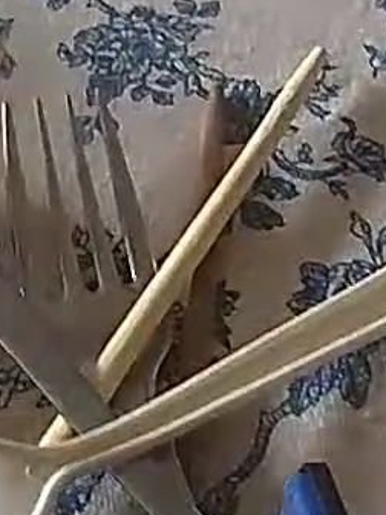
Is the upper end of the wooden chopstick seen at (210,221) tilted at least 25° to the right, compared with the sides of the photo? yes
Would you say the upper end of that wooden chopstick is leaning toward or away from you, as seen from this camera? away
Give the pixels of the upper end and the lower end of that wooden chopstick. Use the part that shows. (322,49) and (95,392)
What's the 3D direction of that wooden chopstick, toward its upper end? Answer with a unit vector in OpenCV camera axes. (0.45, -0.68, 0.58)
